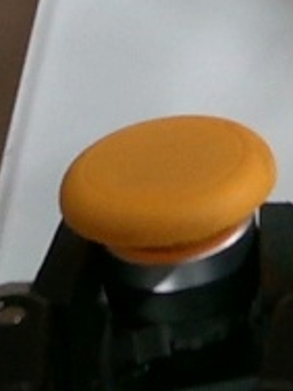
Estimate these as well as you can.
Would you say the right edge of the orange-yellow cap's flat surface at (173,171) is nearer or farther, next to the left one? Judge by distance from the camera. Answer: Nearer.
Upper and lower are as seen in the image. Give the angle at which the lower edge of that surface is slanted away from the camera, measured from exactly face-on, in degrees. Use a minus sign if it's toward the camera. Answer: -55
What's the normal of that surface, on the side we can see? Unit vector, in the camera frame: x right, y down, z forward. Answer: x=-0.10, y=-0.80, z=-0.60
